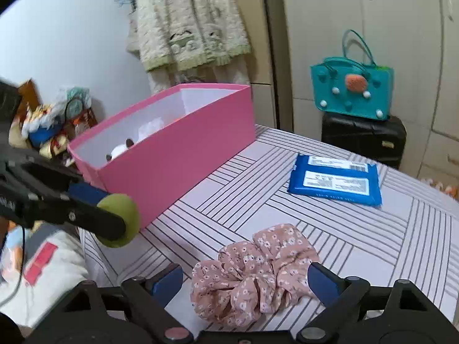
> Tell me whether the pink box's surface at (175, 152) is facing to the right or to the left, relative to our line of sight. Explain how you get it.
Normal (right, down, forward): (0.75, 0.27, -0.60)
Result: Right.
